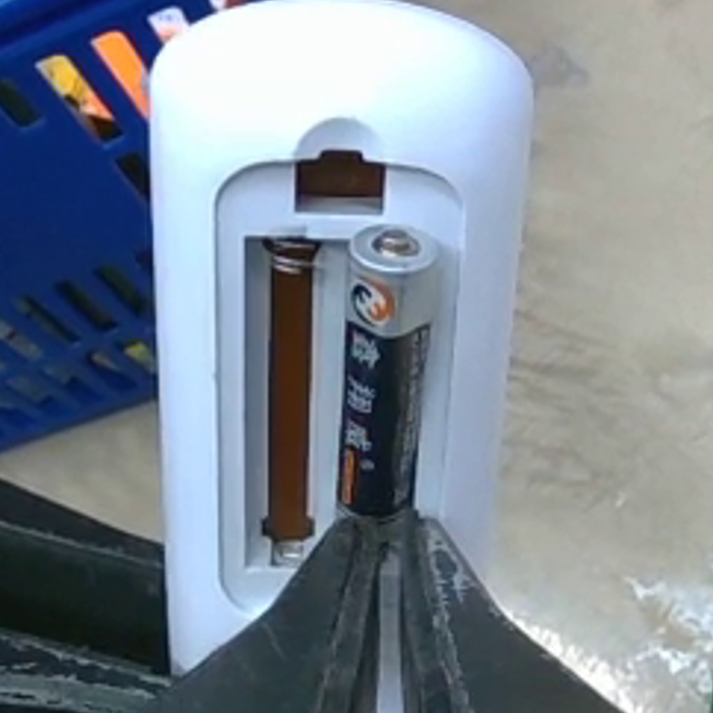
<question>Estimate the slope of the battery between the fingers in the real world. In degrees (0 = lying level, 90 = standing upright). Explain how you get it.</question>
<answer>Ends: upper x=395, y=226; lower x=371, y=517
Axis, lower to upper (right, down, forward): (0.06, -0.89, -0.44)
Up: (-0.35, -0.48, -0.80)
Result: 50°</answer>
